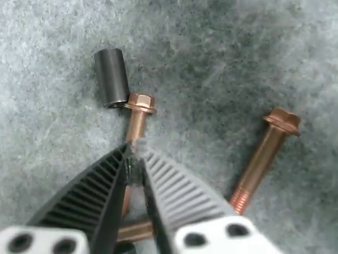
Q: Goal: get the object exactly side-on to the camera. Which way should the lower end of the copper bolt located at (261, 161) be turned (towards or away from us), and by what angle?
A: Turn it towards us by 7°.
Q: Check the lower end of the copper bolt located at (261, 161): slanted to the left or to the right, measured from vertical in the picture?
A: Left.
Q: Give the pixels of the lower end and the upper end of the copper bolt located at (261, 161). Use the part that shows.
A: (233, 209) and (290, 112)
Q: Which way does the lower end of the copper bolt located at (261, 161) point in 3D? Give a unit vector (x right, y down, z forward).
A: x=-0.45, y=0.88, z=0.17
